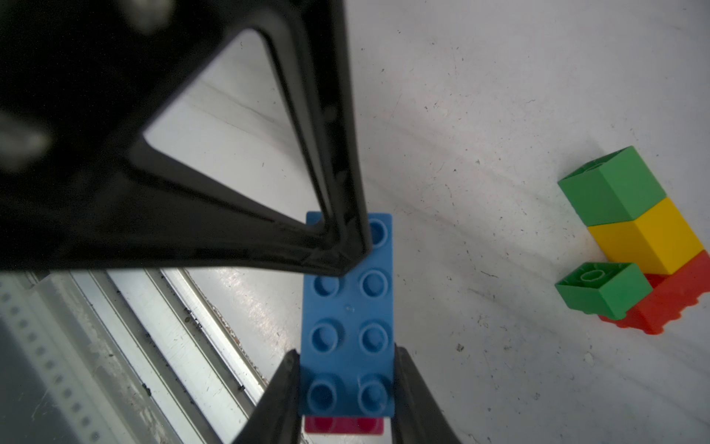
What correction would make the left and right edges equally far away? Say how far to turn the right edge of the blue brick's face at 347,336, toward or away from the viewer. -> Turn it toward the viewer by 1°
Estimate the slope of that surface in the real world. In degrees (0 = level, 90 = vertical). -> 3°
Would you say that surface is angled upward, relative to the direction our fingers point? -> Yep
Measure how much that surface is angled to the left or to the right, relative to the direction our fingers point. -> To the right by 1°
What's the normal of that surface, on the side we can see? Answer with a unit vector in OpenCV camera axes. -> x=0.05, y=-0.19, z=-0.98
